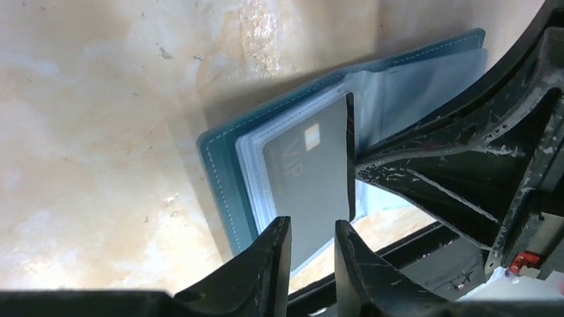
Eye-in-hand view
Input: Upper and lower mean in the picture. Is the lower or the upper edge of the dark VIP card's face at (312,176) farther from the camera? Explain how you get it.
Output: Normal (right, down, forward): x=0.53, y=0.44, z=-0.72
Result: the lower edge
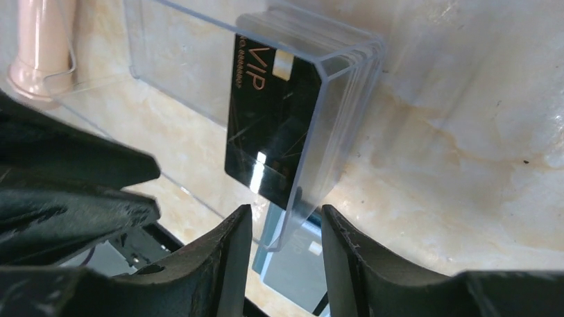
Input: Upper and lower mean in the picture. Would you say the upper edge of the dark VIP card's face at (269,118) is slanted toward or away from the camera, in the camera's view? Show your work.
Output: Normal (right, down, forward): x=-0.57, y=0.40, z=-0.72
Result: toward the camera
